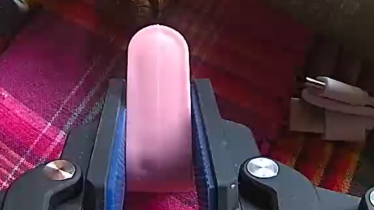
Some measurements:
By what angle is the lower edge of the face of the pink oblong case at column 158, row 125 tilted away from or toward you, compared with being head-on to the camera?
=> 4° toward me
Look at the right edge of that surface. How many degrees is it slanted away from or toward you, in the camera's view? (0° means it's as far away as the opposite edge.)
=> 5° toward me
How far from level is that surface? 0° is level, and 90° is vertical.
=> 16°
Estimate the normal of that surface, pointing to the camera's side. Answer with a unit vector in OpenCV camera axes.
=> x=-0.02, y=-0.12, z=-0.99
